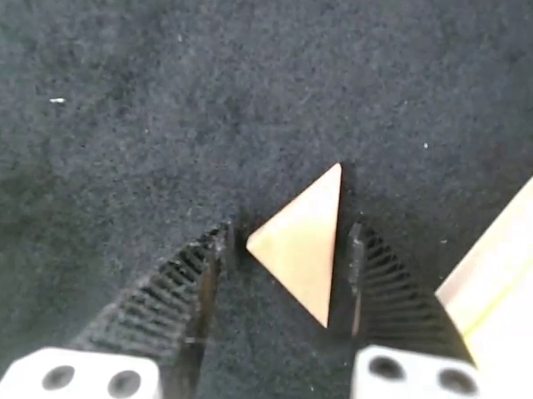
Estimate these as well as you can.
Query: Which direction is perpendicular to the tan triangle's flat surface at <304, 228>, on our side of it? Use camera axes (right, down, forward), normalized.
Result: [-0.12, 0.05, -0.99]
